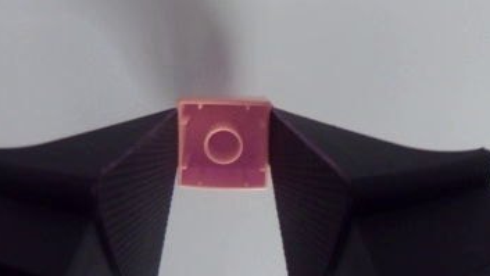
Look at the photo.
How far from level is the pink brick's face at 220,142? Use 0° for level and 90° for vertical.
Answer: 4°
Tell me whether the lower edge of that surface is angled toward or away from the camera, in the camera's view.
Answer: Away from the camera
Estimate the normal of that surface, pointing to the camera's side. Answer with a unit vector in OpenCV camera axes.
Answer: [0.04, 0.32, -0.95]
